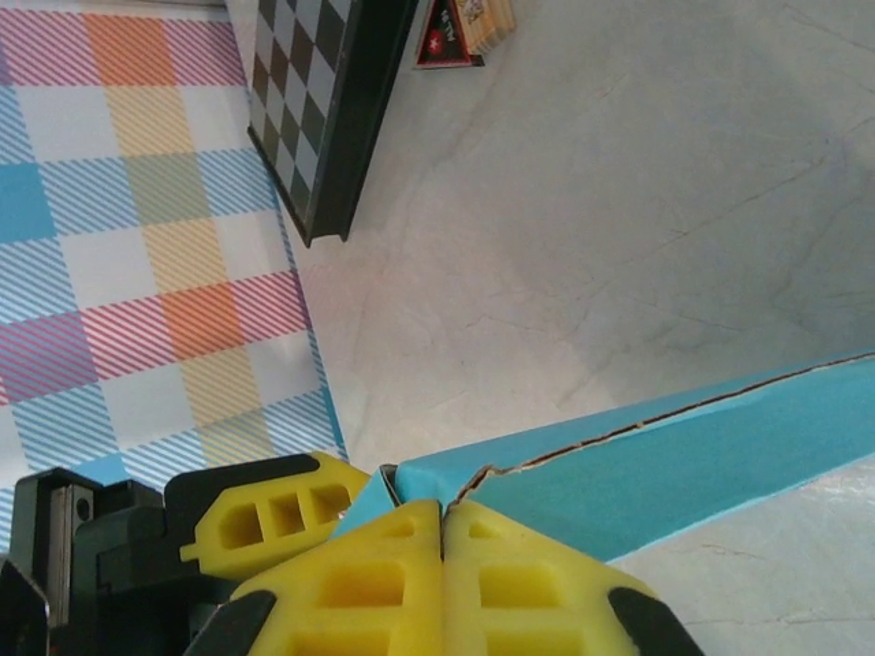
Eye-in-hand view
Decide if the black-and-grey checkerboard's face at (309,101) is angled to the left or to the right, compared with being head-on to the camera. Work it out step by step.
Normal (right, down, forward): (-0.82, 0.23, -0.53)
Result: left
